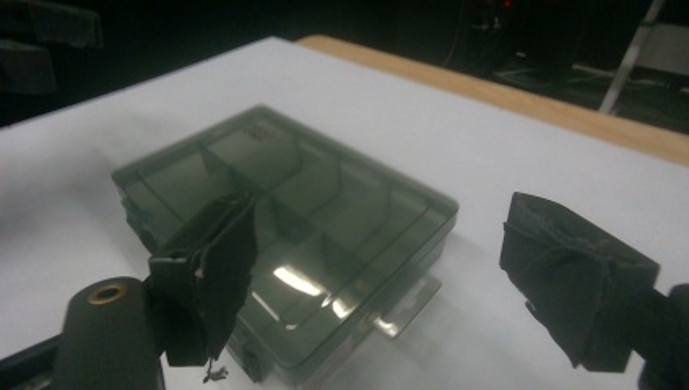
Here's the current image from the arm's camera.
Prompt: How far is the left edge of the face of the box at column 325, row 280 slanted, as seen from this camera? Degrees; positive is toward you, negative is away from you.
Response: -3

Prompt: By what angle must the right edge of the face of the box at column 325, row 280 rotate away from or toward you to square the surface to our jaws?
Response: Turn it 1 degree away from me

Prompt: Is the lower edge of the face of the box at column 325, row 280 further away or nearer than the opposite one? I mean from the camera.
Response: Nearer

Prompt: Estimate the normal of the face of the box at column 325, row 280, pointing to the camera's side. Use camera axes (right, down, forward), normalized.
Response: x=-0.01, y=-0.76, z=-0.65

